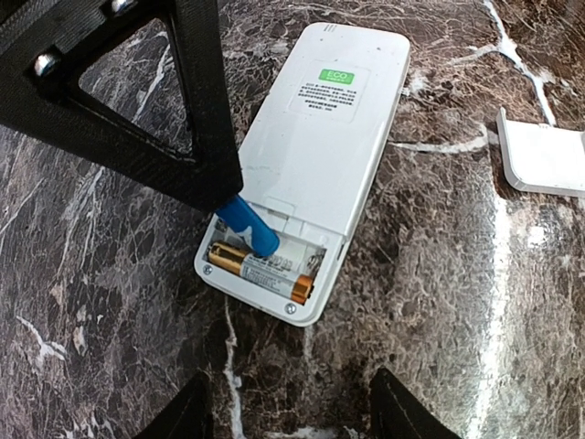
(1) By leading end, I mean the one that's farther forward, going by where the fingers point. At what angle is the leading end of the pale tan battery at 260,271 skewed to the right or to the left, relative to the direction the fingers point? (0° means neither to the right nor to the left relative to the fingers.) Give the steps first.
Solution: Ends: left 209,247; right 310,293
Axis, right to left (right, down, forward): x=-0.89, y=-0.33, z=0.32
Fingers: x=-0.02, y=-0.40, z=0.92
Result: left by 63°
